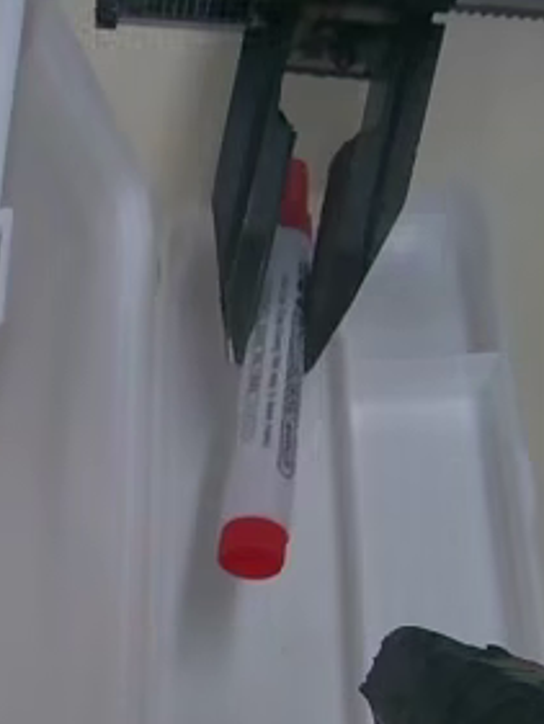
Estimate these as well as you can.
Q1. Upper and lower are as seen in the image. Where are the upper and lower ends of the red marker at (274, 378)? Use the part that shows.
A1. (302, 161) and (248, 578)

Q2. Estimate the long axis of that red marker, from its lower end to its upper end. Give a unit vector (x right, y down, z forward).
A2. (0.09, -0.86, 0.51)

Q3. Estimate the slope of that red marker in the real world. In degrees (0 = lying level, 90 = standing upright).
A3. 7°

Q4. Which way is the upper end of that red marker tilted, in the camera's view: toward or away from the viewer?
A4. Away

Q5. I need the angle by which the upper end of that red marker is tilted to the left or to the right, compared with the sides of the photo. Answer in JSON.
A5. {"direction": "right", "degrees": 7}

